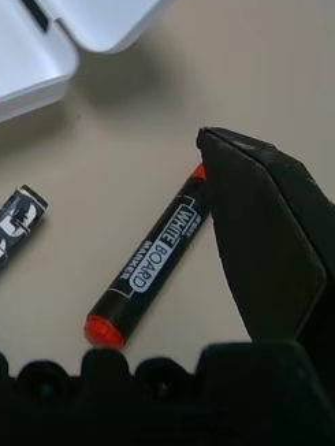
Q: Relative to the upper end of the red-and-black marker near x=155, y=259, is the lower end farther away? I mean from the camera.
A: No.
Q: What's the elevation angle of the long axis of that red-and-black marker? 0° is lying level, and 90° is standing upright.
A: 2°.
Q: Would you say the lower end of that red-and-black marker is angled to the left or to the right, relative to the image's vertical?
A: To the left.
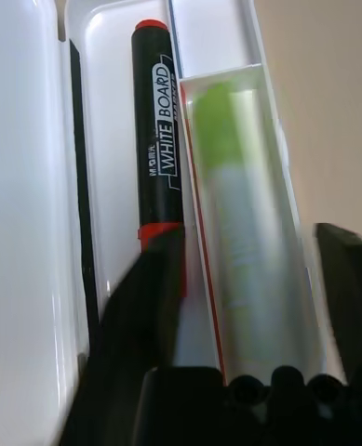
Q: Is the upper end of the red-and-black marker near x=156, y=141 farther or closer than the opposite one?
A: Farther.
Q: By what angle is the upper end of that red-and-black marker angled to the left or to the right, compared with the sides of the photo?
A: To the left by 3°.
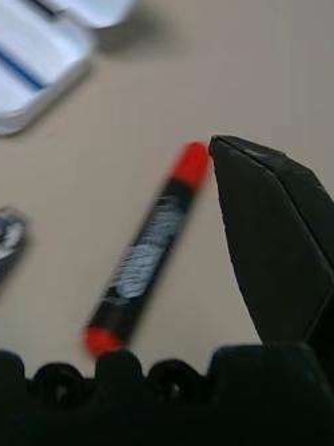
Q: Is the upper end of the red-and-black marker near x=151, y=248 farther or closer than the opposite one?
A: Farther.
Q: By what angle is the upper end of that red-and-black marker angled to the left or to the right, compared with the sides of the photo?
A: To the right by 26°.
